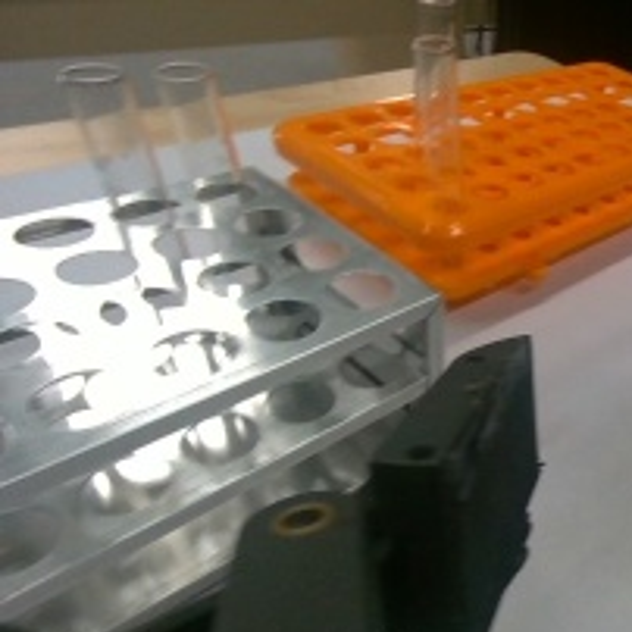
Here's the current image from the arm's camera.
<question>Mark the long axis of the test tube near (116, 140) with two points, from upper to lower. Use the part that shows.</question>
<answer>(88, 64) and (141, 211)</answer>
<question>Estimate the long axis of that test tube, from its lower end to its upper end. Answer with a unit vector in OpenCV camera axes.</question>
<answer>x=-0.12, y=-0.80, z=-0.59</answer>
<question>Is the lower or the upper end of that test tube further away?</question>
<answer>the lower end</answer>
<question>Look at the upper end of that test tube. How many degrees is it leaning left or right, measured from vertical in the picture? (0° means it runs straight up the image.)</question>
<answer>20 degrees left</answer>
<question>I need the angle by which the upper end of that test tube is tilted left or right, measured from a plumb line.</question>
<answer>0 degrees</answer>
